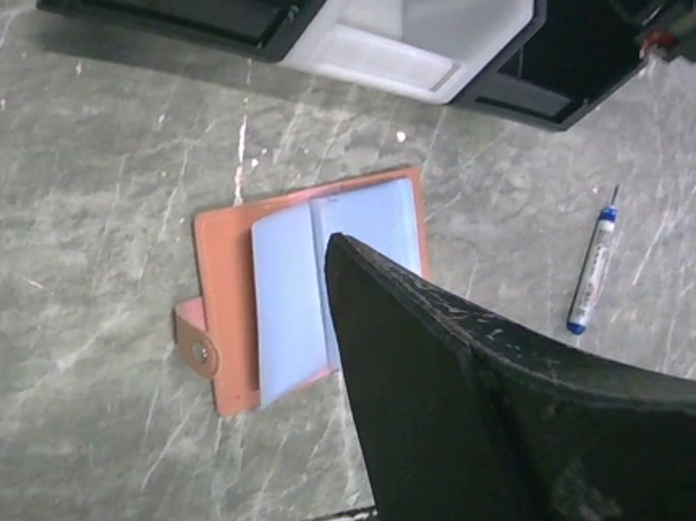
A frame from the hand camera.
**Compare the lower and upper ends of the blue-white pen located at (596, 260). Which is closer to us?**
Lower.

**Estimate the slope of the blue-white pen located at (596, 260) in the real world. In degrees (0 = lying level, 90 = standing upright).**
1 degree.

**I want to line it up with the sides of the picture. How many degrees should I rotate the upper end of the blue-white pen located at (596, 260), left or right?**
Turn it left by 15 degrees.

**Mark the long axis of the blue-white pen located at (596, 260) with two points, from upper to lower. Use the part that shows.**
(617, 186) and (576, 334)

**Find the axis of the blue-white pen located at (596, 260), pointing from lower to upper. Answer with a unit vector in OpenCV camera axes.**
(0.36, -0.90, 0.24)

